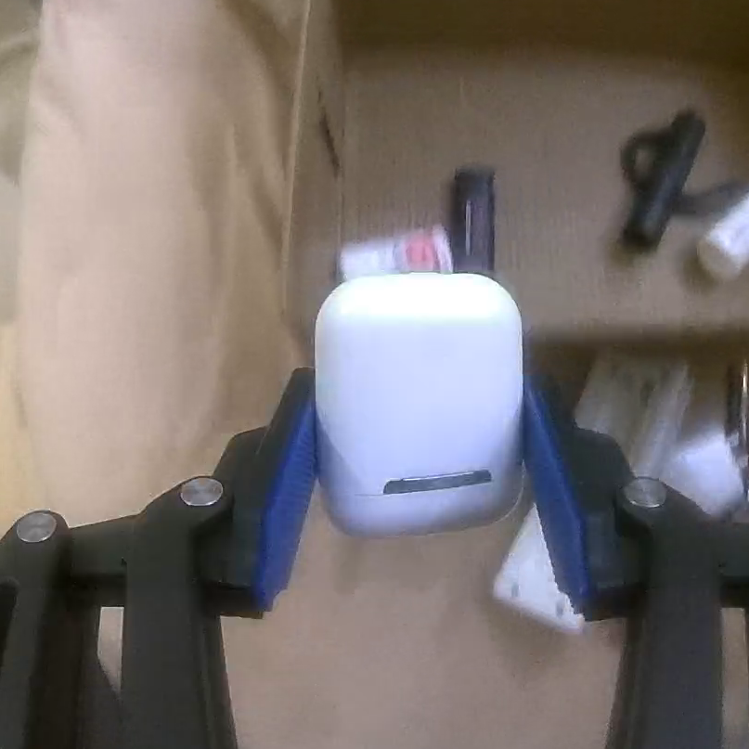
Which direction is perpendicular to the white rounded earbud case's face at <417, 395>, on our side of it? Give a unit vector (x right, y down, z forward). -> [0.03, 0.12, -0.99]
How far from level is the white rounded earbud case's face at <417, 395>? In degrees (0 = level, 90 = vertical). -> 15 degrees.
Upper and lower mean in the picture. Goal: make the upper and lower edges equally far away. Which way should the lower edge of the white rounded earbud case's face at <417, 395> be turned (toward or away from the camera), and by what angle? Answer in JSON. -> {"turn": "toward", "degrees": 9}
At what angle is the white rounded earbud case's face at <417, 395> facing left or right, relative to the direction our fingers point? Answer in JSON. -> {"direction": "right", "degrees": 6}
